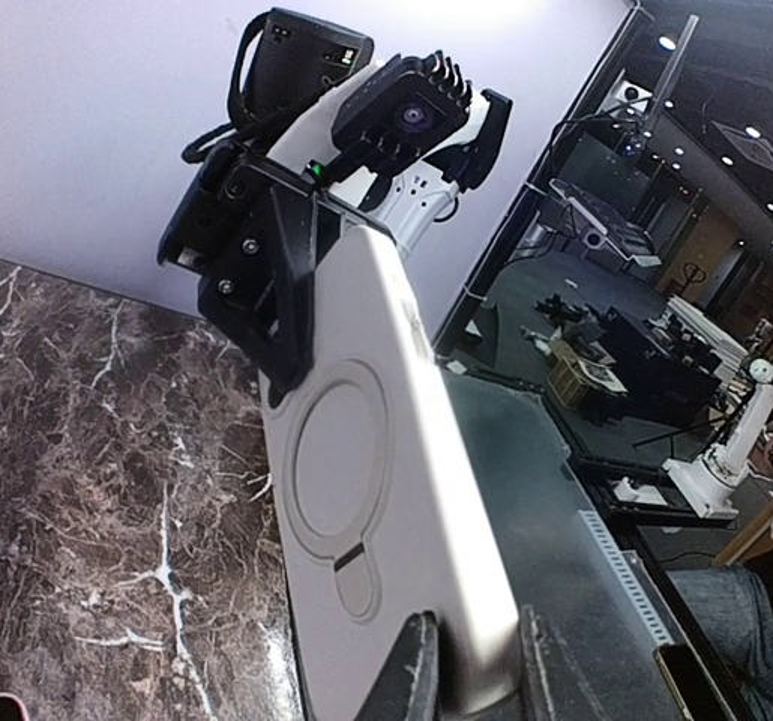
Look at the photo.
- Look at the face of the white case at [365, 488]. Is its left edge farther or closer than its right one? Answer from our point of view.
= Farther
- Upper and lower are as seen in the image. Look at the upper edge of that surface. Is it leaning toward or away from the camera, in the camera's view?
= Away
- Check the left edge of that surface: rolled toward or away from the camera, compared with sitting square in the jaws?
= Away
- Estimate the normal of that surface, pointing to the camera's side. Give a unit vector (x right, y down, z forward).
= [-0.76, -0.30, -0.57]
